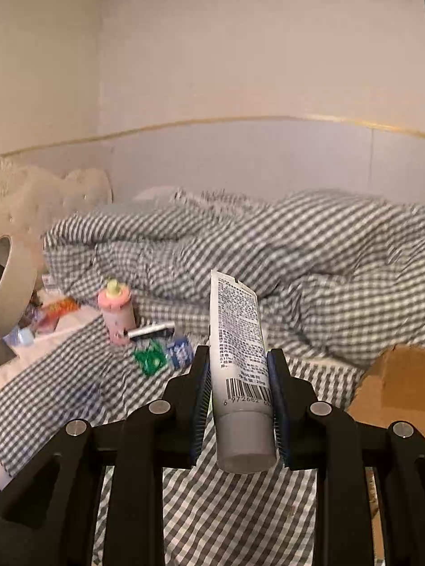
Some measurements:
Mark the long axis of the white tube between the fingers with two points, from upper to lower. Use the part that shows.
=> (231, 269) and (249, 473)
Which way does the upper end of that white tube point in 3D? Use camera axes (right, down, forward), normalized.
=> [0.01, -0.56, 0.83]
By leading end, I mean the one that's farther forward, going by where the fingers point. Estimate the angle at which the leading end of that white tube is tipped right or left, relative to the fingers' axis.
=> 4 degrees left
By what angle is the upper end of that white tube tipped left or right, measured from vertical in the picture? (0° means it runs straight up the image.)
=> 5 degrees left
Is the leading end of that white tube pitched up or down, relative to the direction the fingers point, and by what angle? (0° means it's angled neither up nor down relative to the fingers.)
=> 20 degrees up
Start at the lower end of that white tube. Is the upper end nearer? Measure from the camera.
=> no
